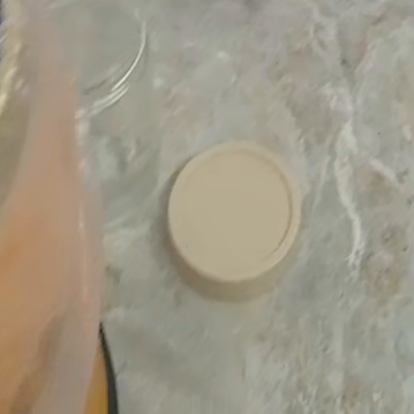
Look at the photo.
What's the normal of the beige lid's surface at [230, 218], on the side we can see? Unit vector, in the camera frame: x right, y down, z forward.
(-0.05, -0.56, -0.82)
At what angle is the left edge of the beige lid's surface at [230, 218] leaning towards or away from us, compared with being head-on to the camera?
away by 2 degrees
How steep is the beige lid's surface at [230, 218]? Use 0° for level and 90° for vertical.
3 degrees
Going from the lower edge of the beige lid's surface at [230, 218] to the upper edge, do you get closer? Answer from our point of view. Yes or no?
no
